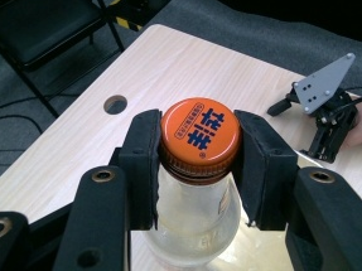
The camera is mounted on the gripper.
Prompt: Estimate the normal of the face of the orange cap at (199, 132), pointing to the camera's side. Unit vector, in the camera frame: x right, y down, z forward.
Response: x=0.01, y=-0.55, z=-0.84

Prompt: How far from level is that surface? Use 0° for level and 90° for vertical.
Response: 7°

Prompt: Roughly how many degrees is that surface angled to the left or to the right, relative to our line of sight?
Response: right by 4°

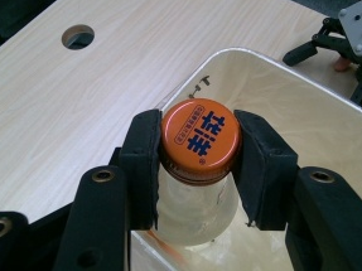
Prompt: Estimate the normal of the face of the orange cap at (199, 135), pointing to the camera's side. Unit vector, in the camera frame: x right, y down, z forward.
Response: x=0.01, y=-0.45, z=-0.89

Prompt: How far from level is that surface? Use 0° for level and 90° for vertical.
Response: 5°

